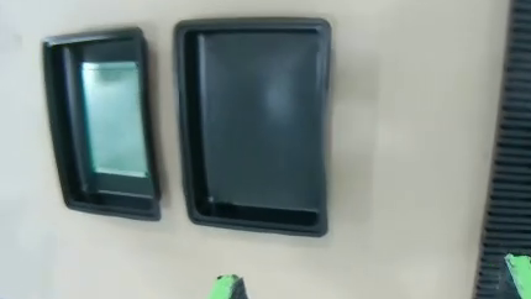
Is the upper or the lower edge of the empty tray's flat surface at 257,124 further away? Lower
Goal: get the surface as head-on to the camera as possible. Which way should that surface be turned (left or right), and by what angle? Turn it right by 20 degrees
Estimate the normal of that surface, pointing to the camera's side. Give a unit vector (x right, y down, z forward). [-0.32, 0.30, -0.90]
